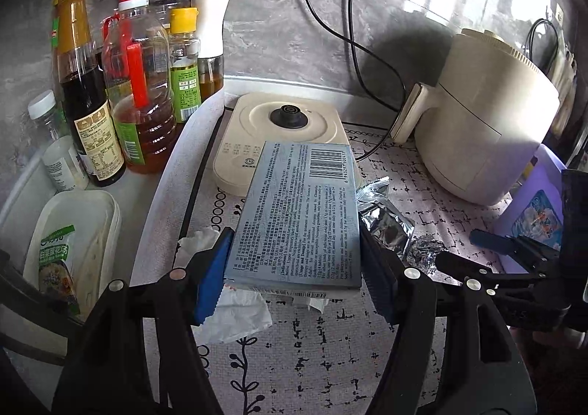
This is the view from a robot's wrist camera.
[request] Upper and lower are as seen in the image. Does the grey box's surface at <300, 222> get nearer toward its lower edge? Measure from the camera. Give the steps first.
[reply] Normal (right, down, forward): [-0.01, -0.60, -0.80]
Result: yep
